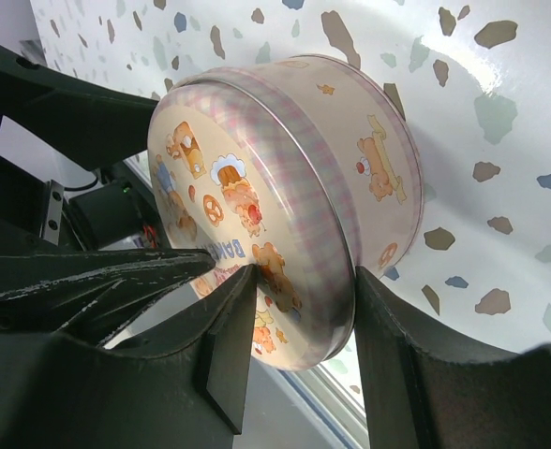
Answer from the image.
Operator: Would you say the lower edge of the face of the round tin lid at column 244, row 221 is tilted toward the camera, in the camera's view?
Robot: No.
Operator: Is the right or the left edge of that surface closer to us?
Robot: Right.
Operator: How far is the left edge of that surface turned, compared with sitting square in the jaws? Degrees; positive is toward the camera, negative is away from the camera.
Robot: -44
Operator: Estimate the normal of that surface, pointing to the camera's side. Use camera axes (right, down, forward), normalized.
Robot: (-0.74, 0.39, -0.55)
